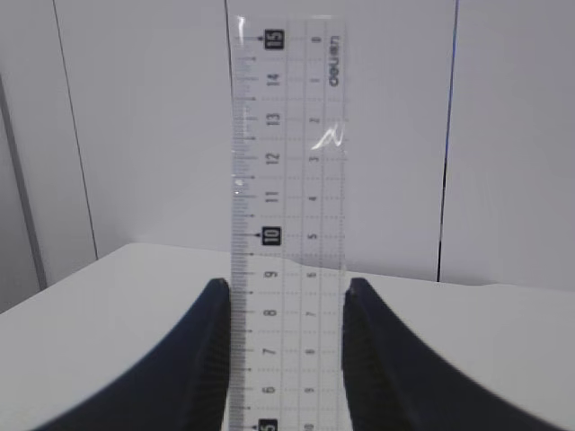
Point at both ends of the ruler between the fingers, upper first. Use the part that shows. column 290, row 17 and column 289, row 430
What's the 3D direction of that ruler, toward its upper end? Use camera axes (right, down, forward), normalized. (0.00, -0.99, -0.12)
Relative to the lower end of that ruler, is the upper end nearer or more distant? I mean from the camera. nearer
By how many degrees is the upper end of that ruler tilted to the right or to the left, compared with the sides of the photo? 0°
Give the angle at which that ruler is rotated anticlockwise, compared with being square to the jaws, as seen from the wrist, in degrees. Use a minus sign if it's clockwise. 0
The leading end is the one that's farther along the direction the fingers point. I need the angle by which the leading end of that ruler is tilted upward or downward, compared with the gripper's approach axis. upward by 70°
